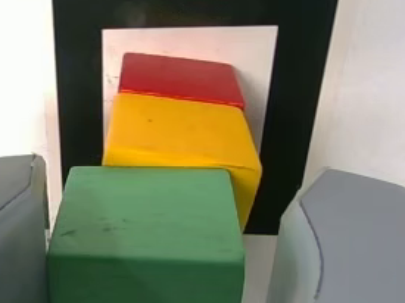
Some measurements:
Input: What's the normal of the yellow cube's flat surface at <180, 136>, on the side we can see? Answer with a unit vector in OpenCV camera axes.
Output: x=0.16, y=-0.89, z=-0.44
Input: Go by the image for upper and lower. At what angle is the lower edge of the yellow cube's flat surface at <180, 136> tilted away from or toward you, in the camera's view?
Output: 65° toward me
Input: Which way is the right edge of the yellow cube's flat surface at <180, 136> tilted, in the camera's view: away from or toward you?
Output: away from me
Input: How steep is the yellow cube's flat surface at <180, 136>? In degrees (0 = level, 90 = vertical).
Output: 89°
